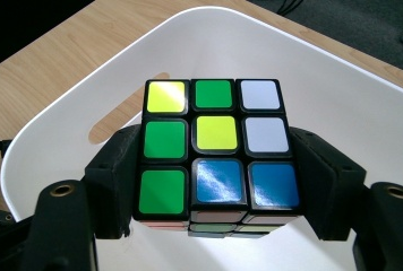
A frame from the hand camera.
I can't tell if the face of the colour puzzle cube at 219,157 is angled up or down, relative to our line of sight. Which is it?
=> up
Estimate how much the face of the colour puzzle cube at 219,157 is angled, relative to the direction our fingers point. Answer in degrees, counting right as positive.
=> -2
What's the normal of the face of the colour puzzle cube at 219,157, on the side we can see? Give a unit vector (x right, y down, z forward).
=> [0.01, -0.46, -0.89]
